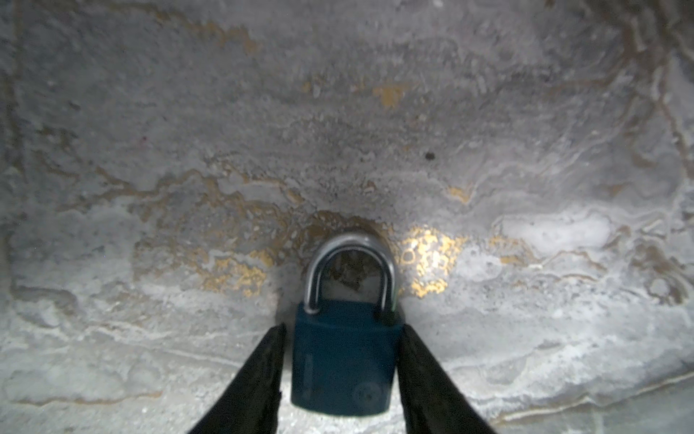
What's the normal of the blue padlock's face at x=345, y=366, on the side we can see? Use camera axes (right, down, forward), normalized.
(0.00, 0.22, -0.97)
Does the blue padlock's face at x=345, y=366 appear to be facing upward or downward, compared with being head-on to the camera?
Downward.
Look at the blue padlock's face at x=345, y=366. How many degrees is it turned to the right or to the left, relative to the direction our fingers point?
To the left by 2°.
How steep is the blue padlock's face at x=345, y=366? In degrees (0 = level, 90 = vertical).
2°.
